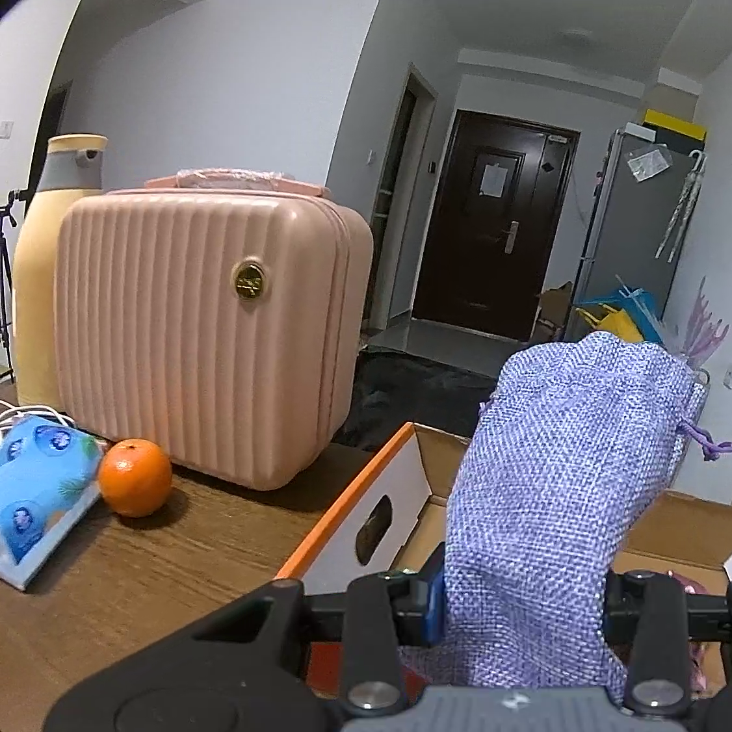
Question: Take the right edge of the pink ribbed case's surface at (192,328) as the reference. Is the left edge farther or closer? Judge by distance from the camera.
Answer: farther

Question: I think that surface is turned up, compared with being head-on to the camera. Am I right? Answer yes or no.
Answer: no

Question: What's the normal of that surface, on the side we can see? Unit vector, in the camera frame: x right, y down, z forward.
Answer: x=-0.31, y=0.25, z=-0.92

